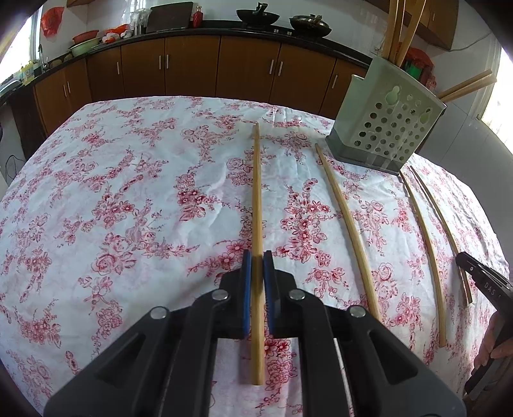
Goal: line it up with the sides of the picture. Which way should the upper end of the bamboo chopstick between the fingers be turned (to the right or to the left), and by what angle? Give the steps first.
Ends: upper (256, 123); lower (257, 385)
Result: 0 degrees

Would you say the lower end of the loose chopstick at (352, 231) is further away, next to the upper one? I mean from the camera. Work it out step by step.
Ends: lower (376, 321); upper (315, 143)
Axis, upper to lower (right, down, forward): [0.06, 0.79, -0.61]
Result: no

